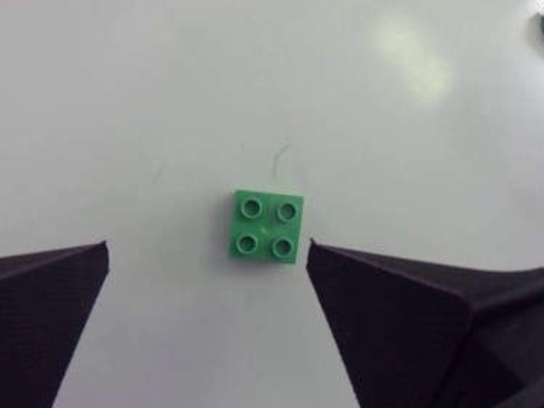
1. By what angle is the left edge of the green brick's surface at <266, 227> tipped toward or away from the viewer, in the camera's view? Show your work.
Normal (right, down, forward): x=0.04, y=0.04, z=-1.00
Result: Toward the viewer by 1 degree
